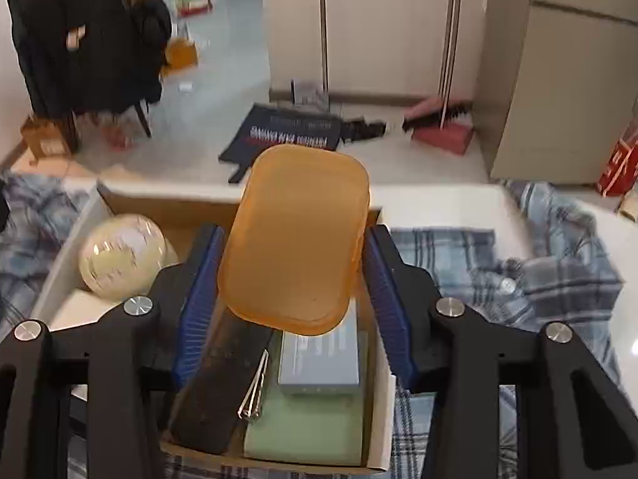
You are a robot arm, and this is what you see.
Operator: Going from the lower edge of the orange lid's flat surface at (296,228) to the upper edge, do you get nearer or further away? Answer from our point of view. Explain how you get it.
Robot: Normal (right, down, forward): [0.01, -0.21, -0.98]
Result: further away
